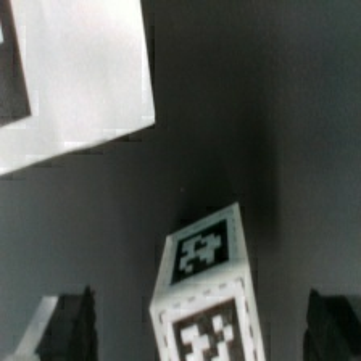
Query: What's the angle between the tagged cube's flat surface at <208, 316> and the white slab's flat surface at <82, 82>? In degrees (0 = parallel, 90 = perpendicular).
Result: 1 degree
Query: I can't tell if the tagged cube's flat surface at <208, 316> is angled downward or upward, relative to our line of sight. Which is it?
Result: down
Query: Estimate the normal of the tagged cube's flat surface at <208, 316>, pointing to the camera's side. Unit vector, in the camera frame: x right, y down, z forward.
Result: [-0.11, 0.29, -0.95]
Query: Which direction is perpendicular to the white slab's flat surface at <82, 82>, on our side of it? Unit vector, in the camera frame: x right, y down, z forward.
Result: [-0.10, 0.29, -0.95]
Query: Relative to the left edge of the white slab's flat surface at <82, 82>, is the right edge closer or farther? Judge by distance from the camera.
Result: closer
